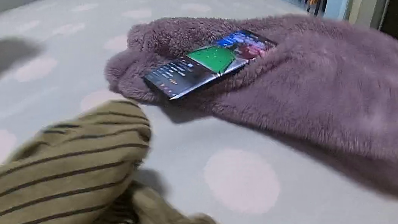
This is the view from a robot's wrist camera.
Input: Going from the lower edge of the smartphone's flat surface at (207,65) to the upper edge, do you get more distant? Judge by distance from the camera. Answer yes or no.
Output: Yes
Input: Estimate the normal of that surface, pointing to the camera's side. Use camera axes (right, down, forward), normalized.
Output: [-0.15, -0.68, -0.72]
